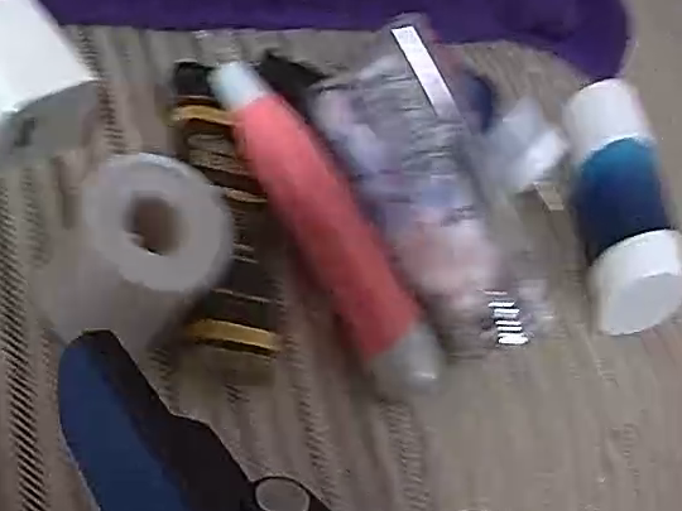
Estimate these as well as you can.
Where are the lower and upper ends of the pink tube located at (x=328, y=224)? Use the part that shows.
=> (x=418, y=393) and (x=223, y=62)
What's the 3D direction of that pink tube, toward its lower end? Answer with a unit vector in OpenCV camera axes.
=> (0.54, 0.84, 0.04)
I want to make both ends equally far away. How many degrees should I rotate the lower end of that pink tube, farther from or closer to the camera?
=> 0 degrees
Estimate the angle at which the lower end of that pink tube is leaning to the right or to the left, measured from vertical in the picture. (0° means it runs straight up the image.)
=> right by 31 degrees
